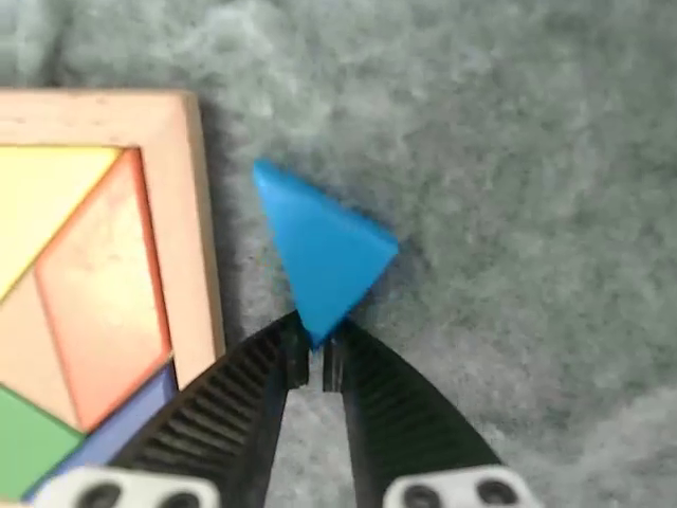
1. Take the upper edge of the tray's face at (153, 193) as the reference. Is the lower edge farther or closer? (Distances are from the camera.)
farther
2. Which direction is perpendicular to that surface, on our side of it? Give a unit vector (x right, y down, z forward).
x=-0.04, y=0.40, z=-0.92
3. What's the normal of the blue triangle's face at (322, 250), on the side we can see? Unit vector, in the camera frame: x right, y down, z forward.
x=-0.08, y=0.40, z=-0.91
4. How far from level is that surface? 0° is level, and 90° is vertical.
2°
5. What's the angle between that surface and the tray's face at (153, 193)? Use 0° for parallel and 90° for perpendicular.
2°
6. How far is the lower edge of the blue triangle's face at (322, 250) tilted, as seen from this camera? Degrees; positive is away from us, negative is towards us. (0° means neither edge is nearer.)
23
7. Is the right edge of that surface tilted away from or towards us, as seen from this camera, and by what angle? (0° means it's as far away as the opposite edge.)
towards us by 7°
